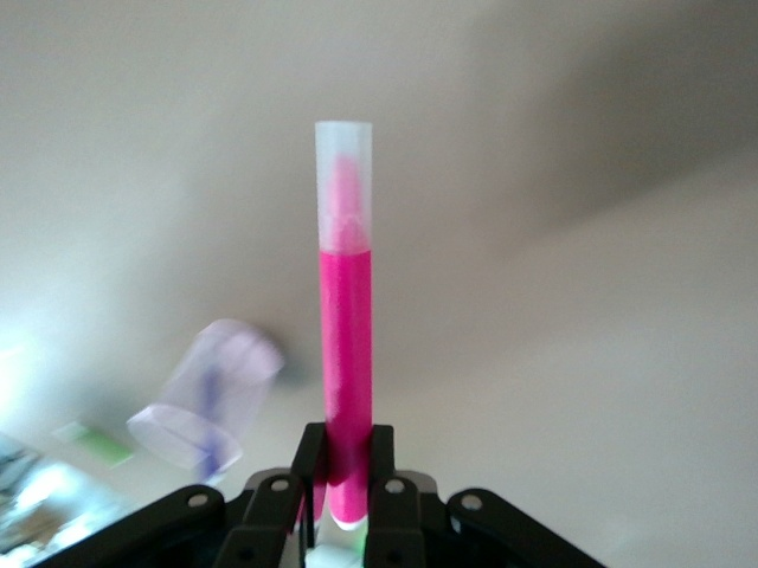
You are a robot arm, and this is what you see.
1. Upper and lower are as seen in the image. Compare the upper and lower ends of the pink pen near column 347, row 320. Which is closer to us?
the upper end
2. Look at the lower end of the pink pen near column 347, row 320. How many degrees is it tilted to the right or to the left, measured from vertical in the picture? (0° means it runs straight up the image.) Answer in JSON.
{"direction": "right", "degrees": 1}
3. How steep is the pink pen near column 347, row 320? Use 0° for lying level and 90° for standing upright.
28°
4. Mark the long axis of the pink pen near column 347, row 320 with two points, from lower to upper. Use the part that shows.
column 350, row 529 and column 344, row 122
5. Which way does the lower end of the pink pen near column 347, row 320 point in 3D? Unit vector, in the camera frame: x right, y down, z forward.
[0.00, 0.96, 0.29]
